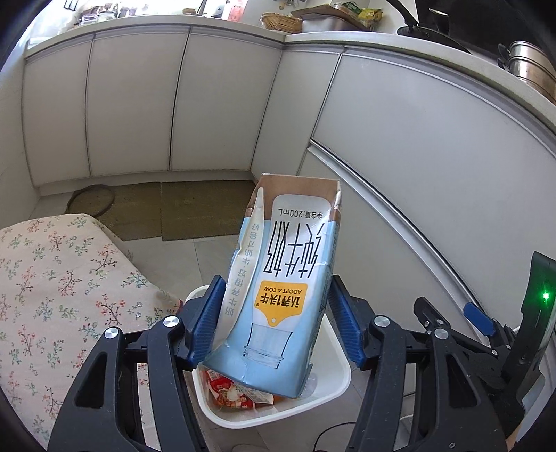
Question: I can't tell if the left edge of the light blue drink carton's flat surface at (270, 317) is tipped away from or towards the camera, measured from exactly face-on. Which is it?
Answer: away from the camera

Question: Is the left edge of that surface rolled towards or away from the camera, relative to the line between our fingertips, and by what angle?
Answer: away from the camera by 15 degrees

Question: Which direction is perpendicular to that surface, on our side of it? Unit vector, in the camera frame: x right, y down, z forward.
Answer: [-0.24, -0.52, -0.82]

